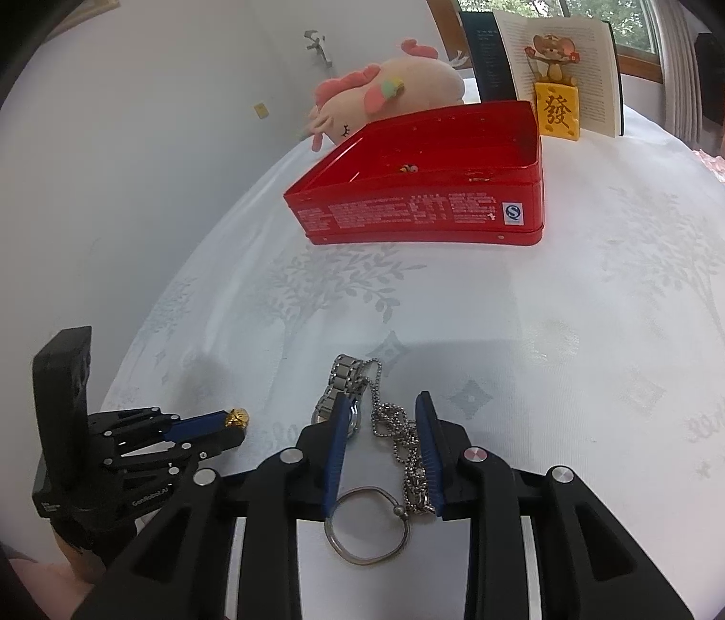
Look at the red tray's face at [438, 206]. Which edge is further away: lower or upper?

lower

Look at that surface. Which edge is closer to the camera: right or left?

right

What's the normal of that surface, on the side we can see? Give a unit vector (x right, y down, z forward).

(-0.42, 0.76, -0.49)

